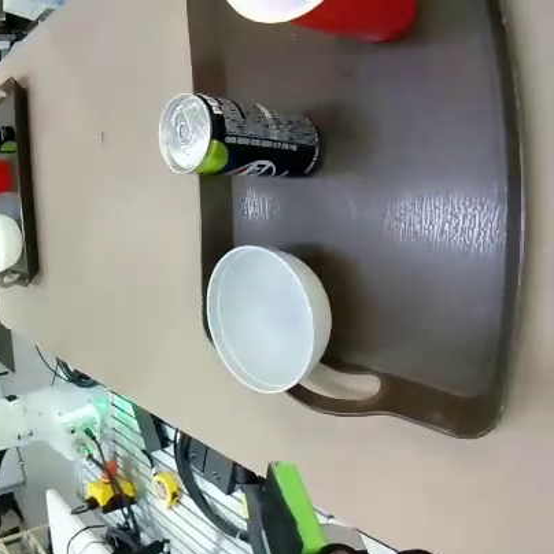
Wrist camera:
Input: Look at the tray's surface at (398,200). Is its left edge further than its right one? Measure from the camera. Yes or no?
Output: Yes
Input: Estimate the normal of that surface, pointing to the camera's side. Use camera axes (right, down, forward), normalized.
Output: (-0.67, 0.11, -0.73)
